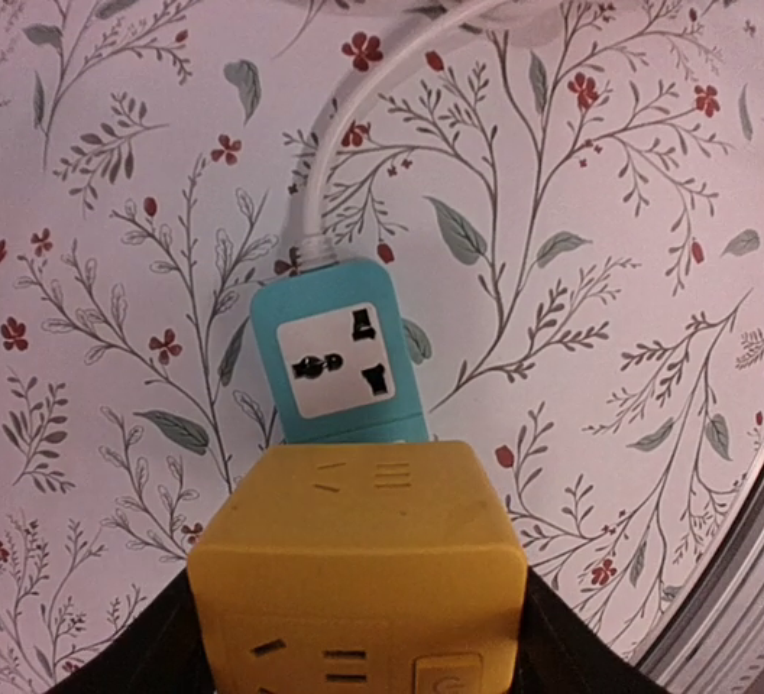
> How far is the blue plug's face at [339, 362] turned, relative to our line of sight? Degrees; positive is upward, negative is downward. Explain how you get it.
Normal (right, down, forward): [0.07, 0.17, -0.98]
Result: -12
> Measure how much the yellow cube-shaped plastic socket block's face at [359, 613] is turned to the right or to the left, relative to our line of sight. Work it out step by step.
Normal (right, down, forward): [-0.02, 0.10, -1.00]
Result: left by 5°
